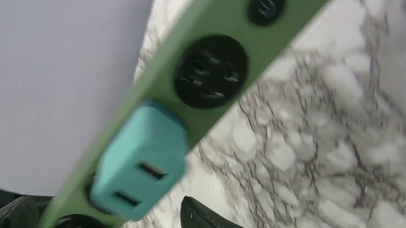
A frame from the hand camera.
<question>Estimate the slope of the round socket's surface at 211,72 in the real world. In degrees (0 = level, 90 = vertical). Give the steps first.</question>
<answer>Normal (right, down, forward): [0.24, 0.42, -0.88]
Up: [-0.77, -0.06, -0.63]
Result: 70°</answer>
